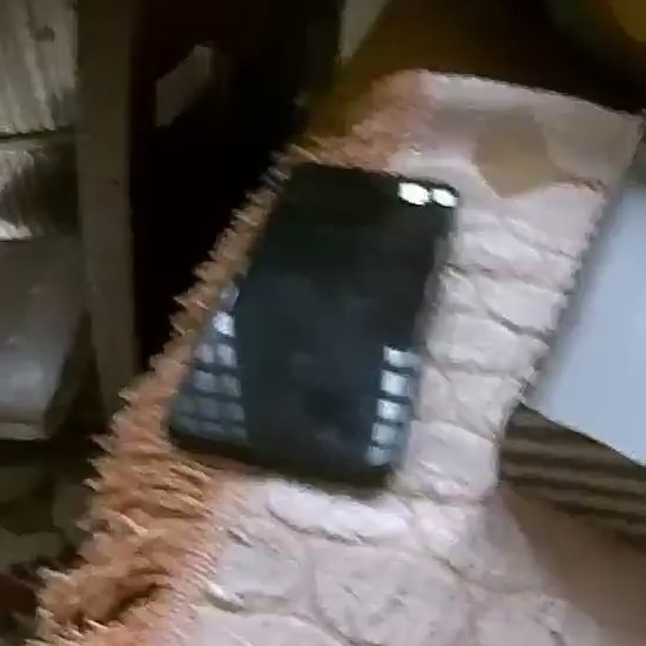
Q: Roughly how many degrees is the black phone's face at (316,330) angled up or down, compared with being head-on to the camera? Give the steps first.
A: Normal (right, down, forward): [0.00, -0.70, -0.71]
Result: 44 degrees up
